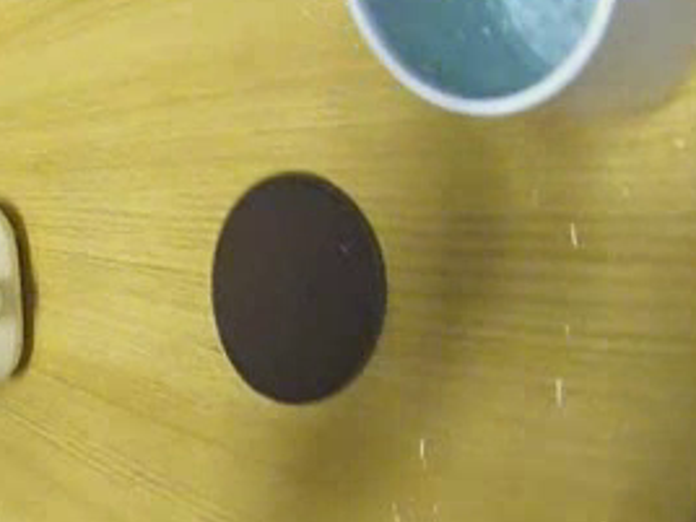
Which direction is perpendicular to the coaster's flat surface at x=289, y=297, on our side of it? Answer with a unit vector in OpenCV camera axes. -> (-0.55, 0.08, -0.83)
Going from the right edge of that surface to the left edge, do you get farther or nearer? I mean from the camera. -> farther
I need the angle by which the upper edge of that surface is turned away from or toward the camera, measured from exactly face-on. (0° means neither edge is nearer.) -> 7° toward the camera
